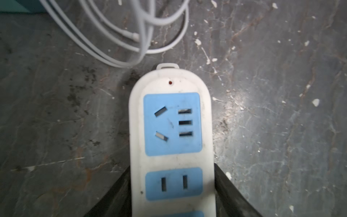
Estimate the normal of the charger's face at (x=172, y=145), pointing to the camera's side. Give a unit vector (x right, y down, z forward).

(0.11, -0.03, -0.99)

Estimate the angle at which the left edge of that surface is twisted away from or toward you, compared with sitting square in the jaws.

toward by 6°

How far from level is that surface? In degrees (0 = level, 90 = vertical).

3°

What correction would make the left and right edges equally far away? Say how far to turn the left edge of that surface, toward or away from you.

turn it away from me by 6°

